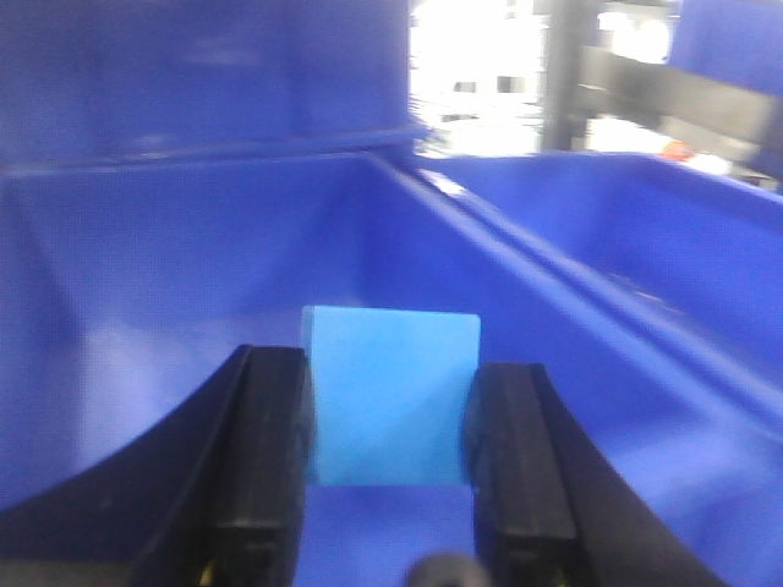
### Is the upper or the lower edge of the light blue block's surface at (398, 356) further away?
the lower edge

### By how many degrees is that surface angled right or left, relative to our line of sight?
right by 5 degrees

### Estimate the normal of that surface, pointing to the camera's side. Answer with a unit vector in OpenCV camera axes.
[0.07, 0.16, -0.98]

